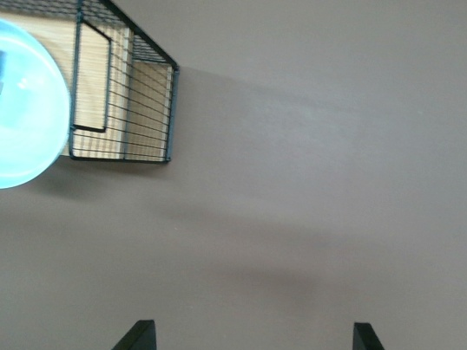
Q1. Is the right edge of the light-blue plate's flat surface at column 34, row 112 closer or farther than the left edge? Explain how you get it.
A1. Normal (right, down, forward): (-0.18, 0.05, -0.98)
Result: Closer.

